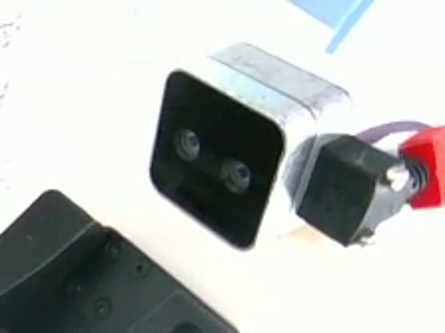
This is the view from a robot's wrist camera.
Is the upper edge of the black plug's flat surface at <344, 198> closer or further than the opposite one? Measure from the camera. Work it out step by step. Normal (right, down, forward): (-0.55, 0.43, -0.72)
Result: closer
